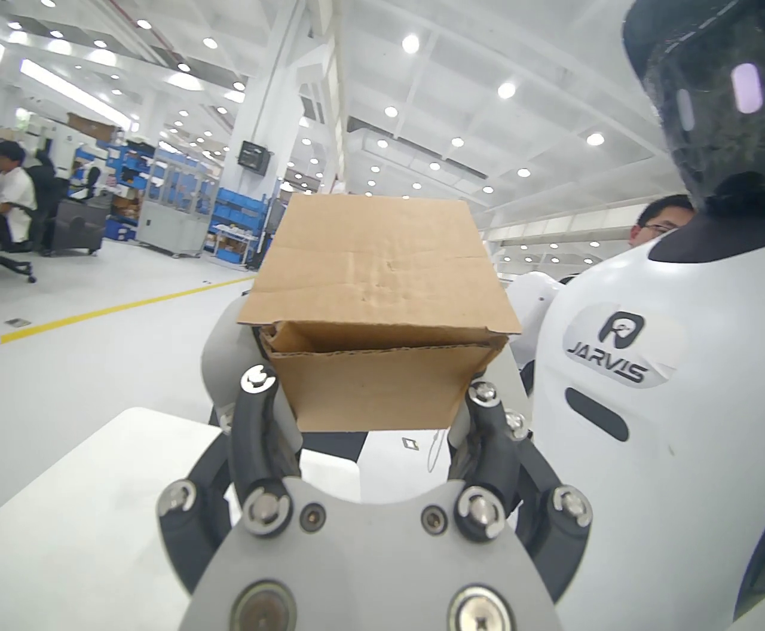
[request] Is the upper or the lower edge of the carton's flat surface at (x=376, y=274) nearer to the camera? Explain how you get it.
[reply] Normal (right, down, forward): (0.08, -0.65, -0.76)
Result: the lower edge
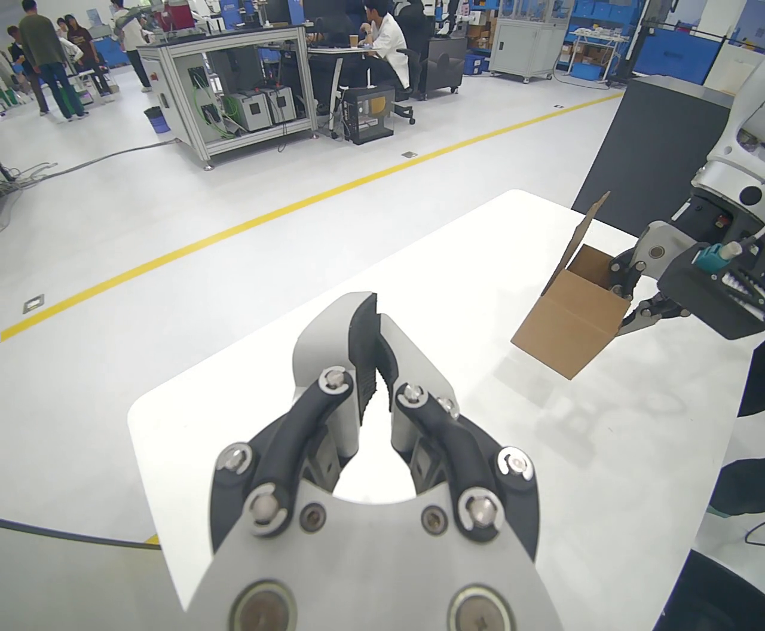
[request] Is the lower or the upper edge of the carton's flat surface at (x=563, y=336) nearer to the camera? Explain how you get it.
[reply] Normal (right, down, forward): (-0.69, 0.51, -0.52)
Result: the upper edge
